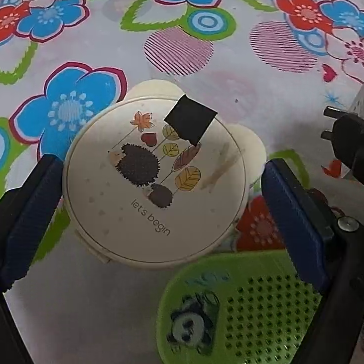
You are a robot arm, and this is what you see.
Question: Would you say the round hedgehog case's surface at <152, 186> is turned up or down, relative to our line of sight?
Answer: up

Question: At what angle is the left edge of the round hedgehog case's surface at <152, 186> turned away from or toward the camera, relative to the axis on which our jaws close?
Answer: 3° away from the camera

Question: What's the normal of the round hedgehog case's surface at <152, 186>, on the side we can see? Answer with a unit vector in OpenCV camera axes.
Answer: [0.03, -0.32, -0.95]

